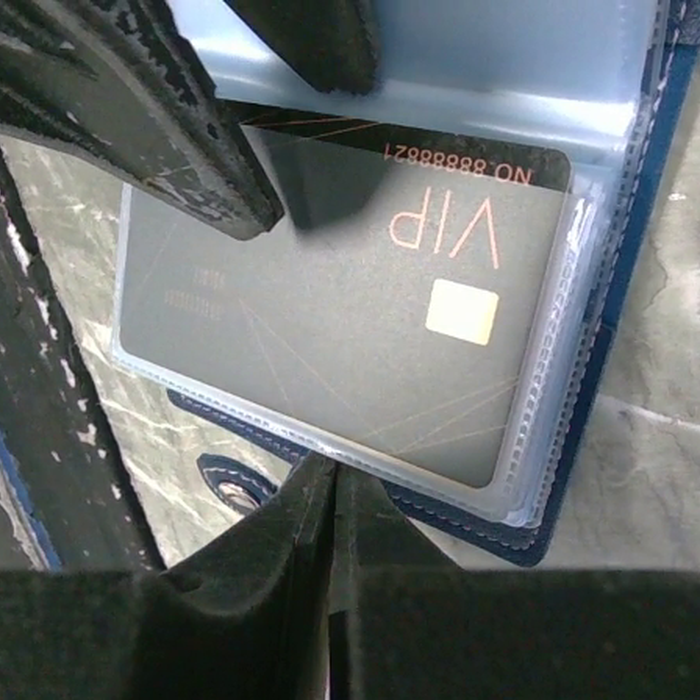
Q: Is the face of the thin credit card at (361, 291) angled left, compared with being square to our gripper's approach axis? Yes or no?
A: yes
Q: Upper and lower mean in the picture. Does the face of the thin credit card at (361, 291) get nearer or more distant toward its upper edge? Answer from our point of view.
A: nearer
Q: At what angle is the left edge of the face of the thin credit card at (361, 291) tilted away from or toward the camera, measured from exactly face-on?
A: away from the camera by 30 deg
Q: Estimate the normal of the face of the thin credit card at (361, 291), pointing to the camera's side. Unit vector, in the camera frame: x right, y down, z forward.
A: x=-0.50, y=0.23, z=-0.83
